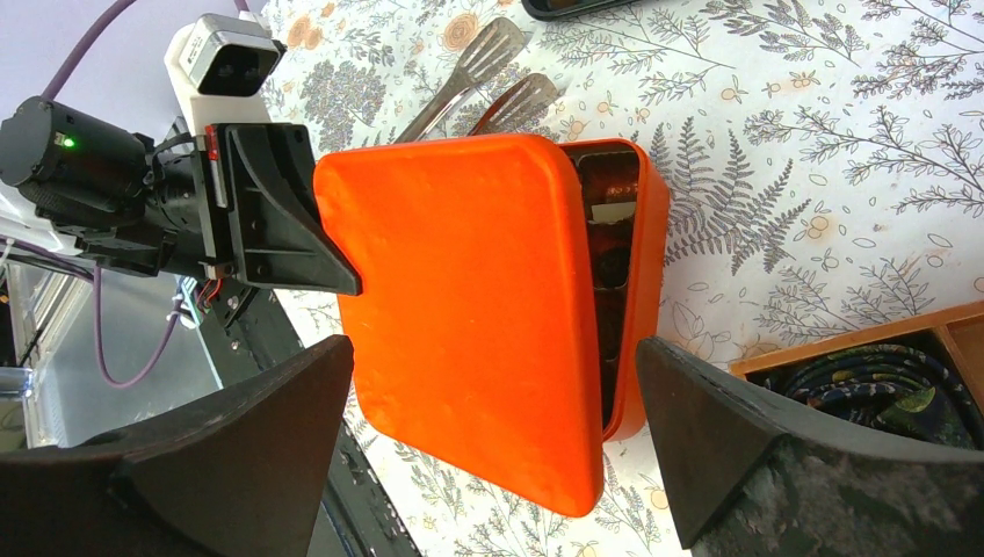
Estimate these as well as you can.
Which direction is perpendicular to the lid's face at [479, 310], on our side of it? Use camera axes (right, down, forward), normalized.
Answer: x=-0.66, y=0.31, z=-0.68
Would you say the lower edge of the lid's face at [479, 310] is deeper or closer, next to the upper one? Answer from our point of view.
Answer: deeper
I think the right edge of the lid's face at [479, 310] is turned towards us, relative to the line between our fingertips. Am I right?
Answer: yes
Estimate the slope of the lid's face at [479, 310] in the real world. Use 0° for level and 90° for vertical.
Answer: 32 degrees
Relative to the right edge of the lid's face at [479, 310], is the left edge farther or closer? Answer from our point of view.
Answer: farther
